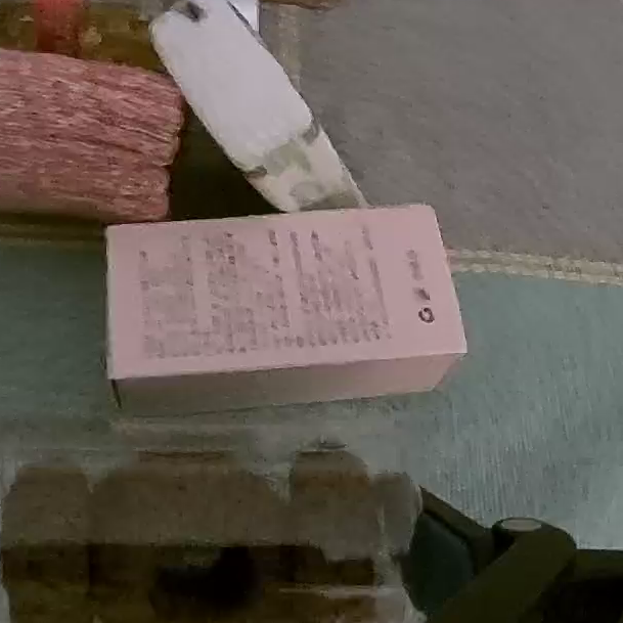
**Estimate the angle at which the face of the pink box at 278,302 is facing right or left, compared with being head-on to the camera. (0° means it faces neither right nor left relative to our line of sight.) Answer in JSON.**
{"direction": "right", "degrees": 7}

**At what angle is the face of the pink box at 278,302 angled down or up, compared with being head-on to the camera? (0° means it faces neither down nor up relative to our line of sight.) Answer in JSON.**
{"direction": "up", "degrees": 26}

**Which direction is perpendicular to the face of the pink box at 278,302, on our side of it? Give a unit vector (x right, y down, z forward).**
(0.15, -0.42, -0.89)

